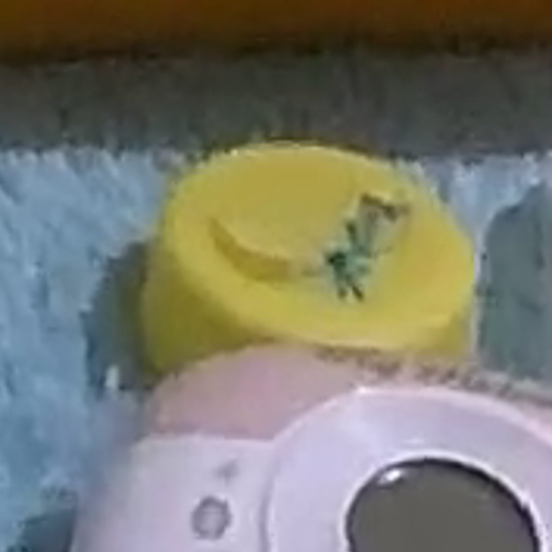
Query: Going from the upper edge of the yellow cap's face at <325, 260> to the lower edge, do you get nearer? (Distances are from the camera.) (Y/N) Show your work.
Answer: Normal (right, down, forward): x=0.18, y=-0.68, z=-0.71
Result: Y
